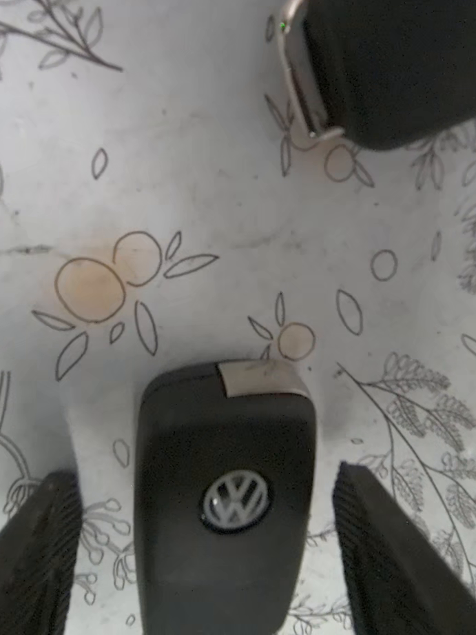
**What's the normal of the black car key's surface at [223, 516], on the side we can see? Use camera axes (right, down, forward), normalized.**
x=0.23, y=0.46, z=-0.86

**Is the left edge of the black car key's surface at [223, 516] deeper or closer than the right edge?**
Closer

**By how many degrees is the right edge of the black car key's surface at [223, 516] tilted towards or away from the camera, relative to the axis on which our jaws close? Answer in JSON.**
{"direction": "away", "degrees": 9}

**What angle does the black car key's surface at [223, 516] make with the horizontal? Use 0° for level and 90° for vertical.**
2°

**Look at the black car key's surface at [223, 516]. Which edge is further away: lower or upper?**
The lower edge

